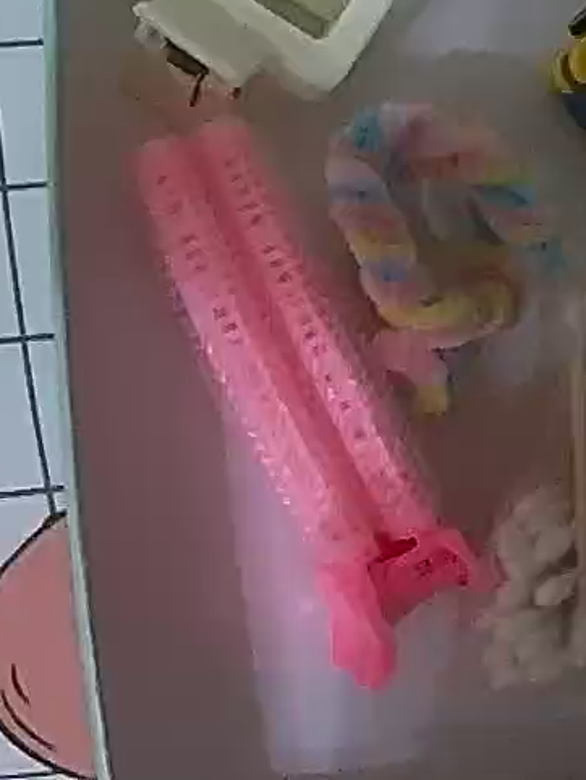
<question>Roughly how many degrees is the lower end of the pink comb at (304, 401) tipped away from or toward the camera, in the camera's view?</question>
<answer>away from the camera by 8°</answer>
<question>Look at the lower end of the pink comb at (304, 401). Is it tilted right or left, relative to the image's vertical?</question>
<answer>right</answer>
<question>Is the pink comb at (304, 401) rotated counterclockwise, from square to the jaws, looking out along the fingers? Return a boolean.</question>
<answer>true</answer>
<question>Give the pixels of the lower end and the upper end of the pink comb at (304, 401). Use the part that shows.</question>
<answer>(442, 660) and (175, 130)</answer>
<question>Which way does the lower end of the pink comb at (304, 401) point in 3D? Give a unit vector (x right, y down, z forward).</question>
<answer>x=0.42, y=0.90, z=0.11</answer>
